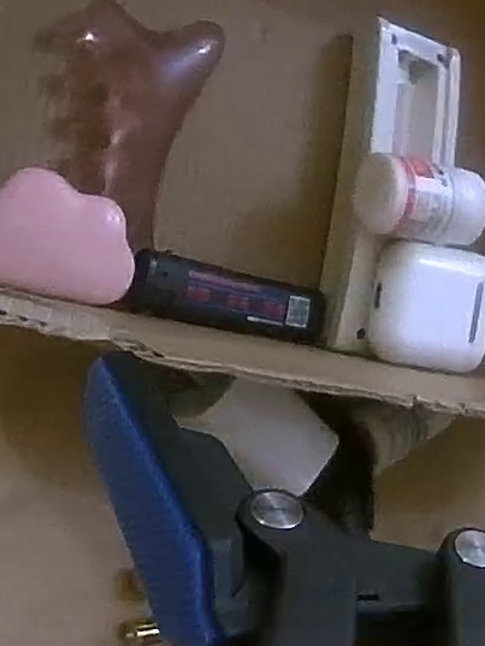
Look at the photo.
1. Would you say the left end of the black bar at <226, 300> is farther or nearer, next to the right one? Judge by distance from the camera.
nearer
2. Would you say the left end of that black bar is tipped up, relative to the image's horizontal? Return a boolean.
true
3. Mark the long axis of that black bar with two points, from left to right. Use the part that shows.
<125, 276> and <326, 323>
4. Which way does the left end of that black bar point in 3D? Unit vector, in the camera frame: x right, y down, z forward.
x=-0.80, y=-0.18, z=-0.58
